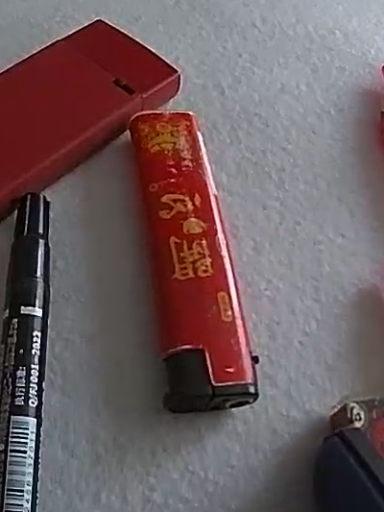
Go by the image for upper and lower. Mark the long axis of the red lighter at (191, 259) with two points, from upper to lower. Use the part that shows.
(160, 109) and (217, 410)
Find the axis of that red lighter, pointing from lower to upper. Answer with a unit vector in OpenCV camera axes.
x=-0.16, y=-0.86, z=0.49
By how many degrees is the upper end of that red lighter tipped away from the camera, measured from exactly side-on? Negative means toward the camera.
31
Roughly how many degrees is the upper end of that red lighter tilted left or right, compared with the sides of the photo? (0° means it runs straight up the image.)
11° left.
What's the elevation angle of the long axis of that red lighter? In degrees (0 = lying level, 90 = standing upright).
1°.
